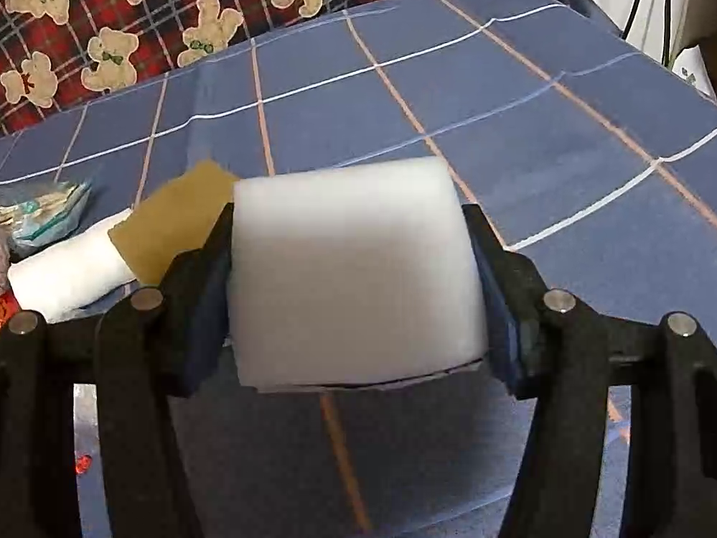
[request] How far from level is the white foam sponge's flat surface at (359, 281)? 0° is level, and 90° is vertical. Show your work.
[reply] Normal (right, down, forward): [-0.04, -0.22, -0.98]
Up: [-0.20, -0.55, -0.81]
Result: 23 degrees
